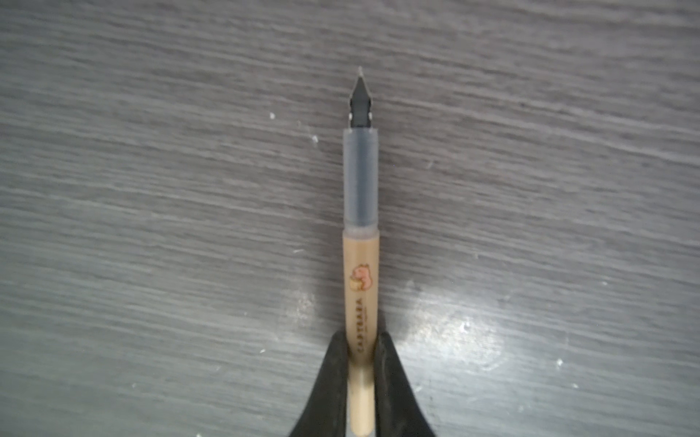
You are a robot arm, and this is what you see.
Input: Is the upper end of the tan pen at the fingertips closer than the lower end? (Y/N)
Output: Y
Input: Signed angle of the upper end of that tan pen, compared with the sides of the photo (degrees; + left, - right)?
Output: 0
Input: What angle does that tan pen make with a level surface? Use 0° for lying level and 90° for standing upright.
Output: 2°.
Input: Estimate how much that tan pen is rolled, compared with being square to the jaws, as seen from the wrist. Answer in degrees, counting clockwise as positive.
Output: 0
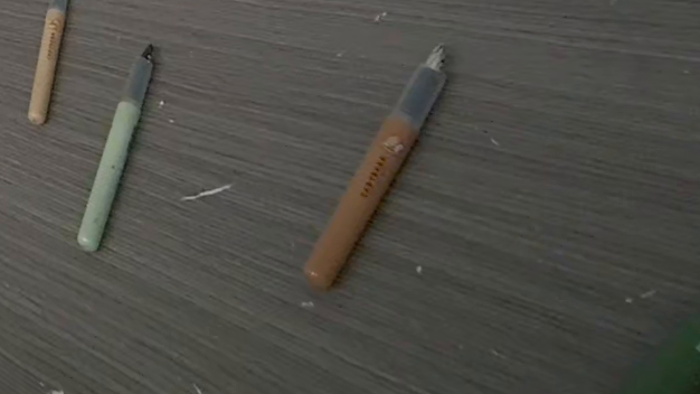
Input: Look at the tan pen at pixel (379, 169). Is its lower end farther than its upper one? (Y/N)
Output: N
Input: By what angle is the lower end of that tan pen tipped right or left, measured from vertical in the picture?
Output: Left by 29°.
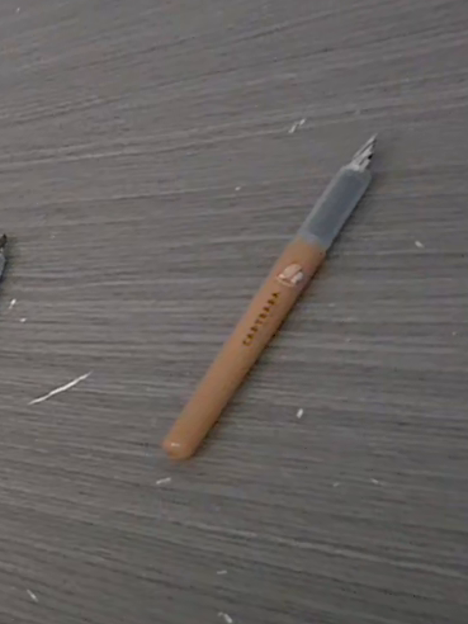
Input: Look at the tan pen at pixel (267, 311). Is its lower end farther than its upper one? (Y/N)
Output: N
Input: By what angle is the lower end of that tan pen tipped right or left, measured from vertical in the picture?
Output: Left by 33°.
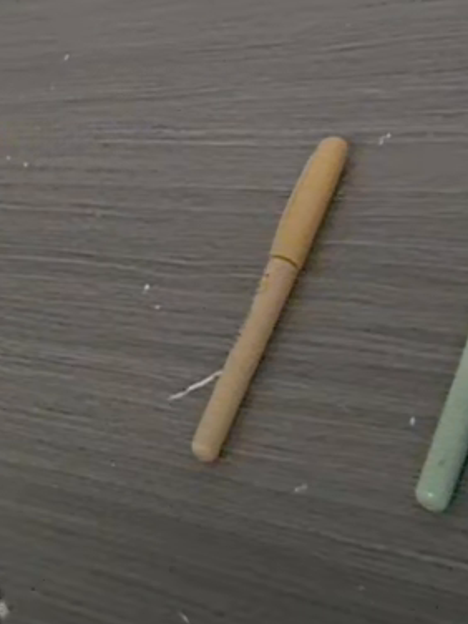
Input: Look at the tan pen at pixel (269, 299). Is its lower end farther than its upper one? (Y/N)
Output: N
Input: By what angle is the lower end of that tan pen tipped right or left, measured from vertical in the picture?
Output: Left by 23°.
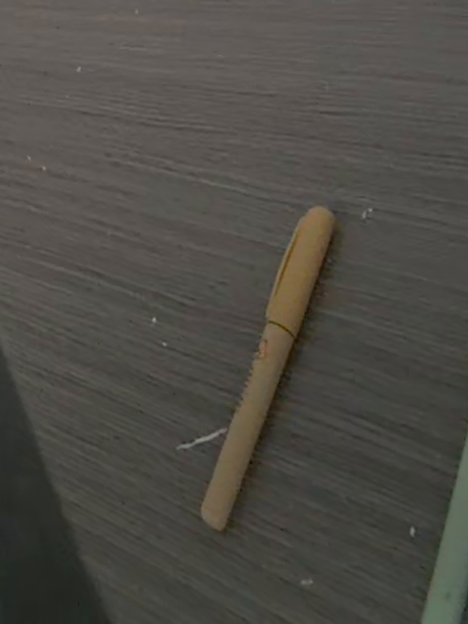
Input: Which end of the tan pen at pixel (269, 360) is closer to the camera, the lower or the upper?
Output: Lower.
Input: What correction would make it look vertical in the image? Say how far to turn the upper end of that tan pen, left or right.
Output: Turn it left by 19°.
